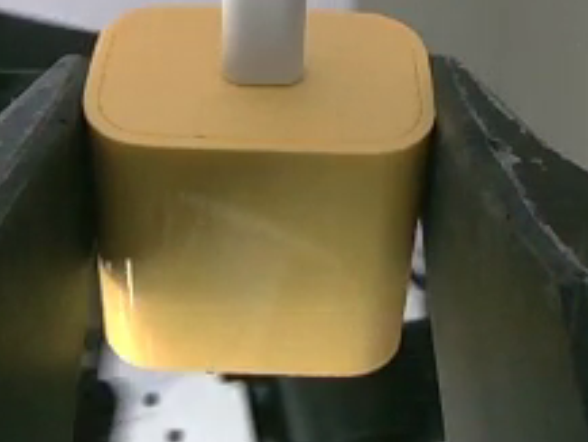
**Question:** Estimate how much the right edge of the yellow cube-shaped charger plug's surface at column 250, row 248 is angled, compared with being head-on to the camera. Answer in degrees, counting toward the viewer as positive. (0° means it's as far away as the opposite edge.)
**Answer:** 4

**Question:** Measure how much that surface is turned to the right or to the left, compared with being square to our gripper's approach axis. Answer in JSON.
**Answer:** {"direction": "left", "degrees": 1}

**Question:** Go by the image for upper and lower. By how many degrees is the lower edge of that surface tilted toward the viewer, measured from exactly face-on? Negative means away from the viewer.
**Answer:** -47

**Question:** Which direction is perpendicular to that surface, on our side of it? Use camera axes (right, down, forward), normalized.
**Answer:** [-0.01, 0.71, -0.70]

